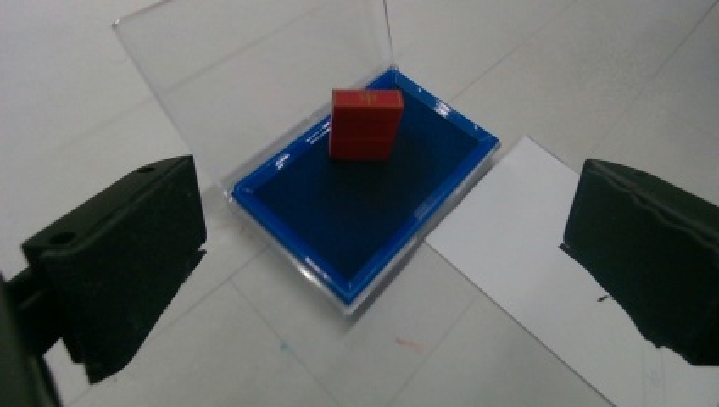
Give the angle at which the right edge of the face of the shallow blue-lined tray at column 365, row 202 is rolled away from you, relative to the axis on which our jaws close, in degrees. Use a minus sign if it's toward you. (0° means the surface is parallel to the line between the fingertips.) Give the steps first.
Normal (right, down, forward): (0.10, -0.50, -0.86)
Line between the fingertips: (1.00, 0.00, 0.00)
Result: 6

